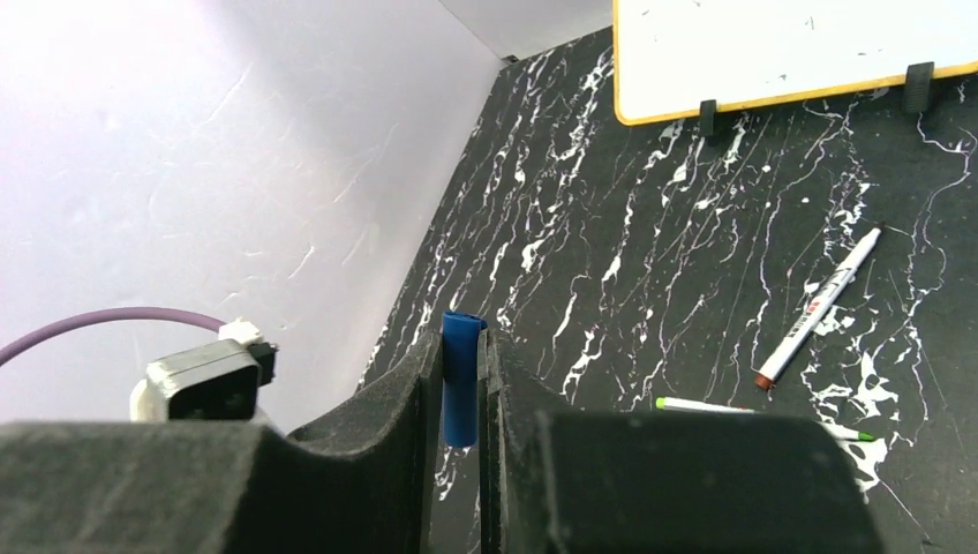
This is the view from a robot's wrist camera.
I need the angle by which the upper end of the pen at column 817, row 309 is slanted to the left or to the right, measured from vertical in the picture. right by 37°
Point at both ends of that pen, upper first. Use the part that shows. column 881, row 223 and column 758, row 386
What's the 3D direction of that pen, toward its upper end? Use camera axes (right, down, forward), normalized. x=0.58, y=-0.82, z=-0.05
